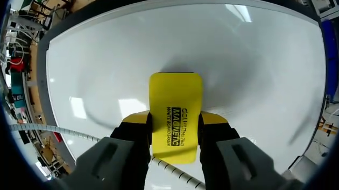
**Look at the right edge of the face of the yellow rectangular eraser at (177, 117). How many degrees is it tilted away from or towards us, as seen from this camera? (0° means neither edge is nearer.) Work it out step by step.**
Normal (right, down, forward): [-0.06, 0.17, -0.98]
Result: 0°.

